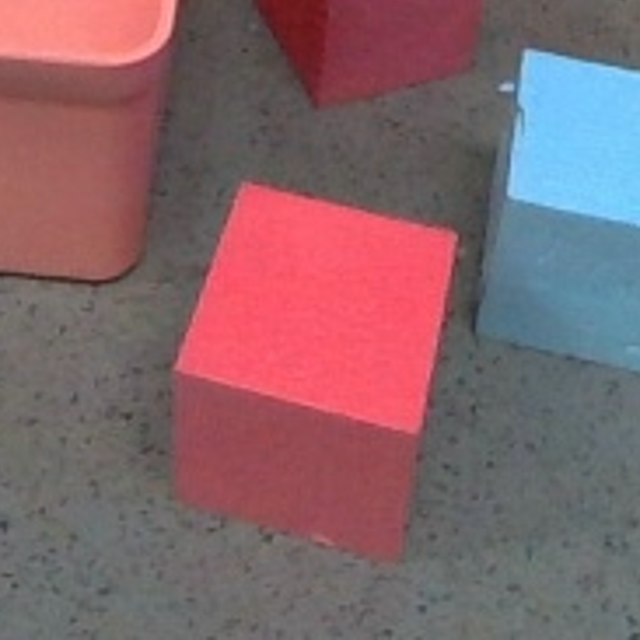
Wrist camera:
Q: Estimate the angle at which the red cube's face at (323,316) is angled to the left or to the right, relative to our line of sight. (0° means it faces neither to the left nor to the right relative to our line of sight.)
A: To the right by 5°
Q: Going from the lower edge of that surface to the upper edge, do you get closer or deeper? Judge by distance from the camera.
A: Deeper
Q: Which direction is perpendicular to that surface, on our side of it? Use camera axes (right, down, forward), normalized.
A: (0.07, -0.54, -0.84)
